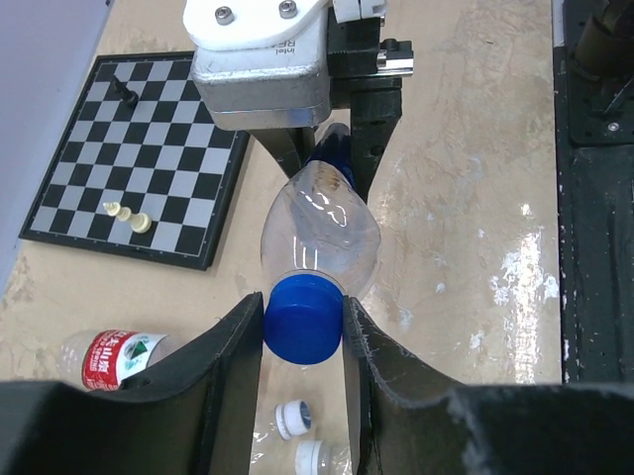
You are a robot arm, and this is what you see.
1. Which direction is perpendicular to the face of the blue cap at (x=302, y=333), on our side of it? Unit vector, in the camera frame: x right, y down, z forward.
[-0.04, 0.37, -0.93]
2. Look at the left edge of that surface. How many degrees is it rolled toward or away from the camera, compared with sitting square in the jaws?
Away from the camera by 2 degrees
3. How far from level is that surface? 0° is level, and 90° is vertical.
43 degrees
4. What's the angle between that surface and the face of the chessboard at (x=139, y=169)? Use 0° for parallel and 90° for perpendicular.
43 degrees
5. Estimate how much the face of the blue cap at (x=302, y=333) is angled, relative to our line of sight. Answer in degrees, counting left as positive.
5
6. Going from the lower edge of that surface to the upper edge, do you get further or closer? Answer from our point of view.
Closer
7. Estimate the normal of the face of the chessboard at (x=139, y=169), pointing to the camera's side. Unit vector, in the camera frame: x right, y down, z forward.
[-0.28, -0.32, -0.91]
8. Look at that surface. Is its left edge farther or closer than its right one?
Farther
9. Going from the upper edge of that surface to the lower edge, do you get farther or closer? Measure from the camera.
Closer
